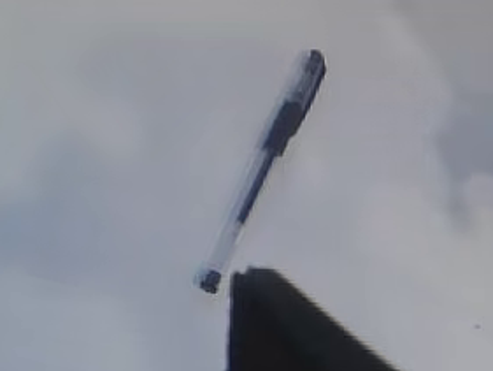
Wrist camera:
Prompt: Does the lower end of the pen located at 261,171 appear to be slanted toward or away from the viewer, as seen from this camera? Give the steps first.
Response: Ends: lower 202,288; upper 321,52
Axis, upper to lower (right, down, forward): [-0.41, 0.82, -0.39]
Result: Toward the viewer.

